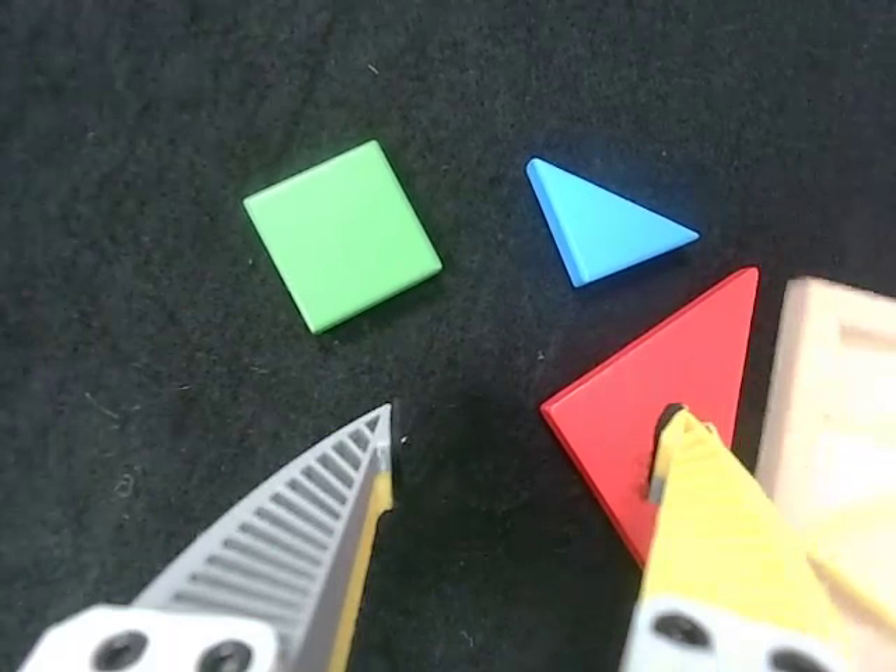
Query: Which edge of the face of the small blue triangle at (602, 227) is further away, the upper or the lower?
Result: upper
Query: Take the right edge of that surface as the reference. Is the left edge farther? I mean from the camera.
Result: nope
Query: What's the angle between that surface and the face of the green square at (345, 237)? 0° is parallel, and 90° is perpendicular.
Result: 1°
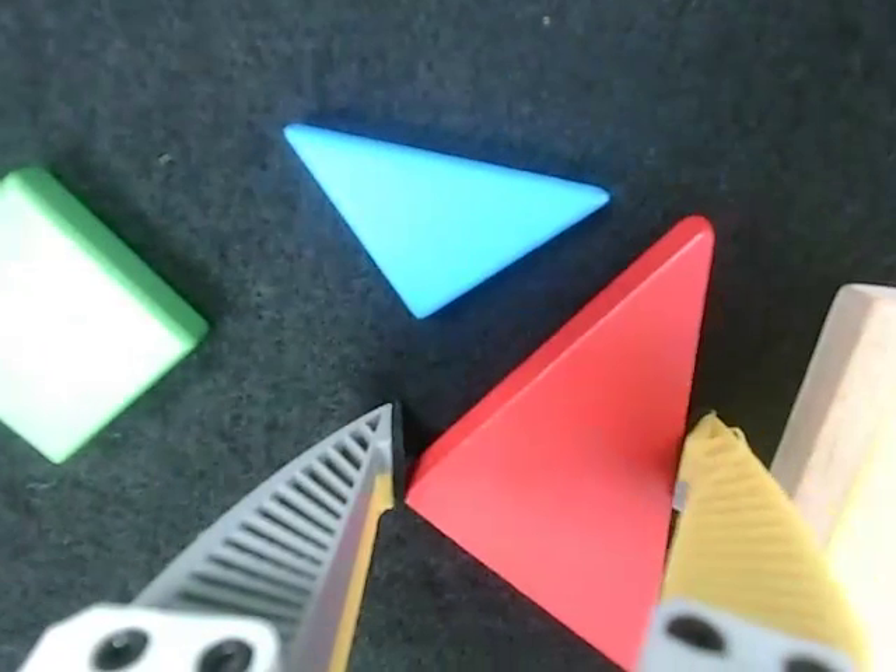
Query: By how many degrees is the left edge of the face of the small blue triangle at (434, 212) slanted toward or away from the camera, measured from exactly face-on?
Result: 0°
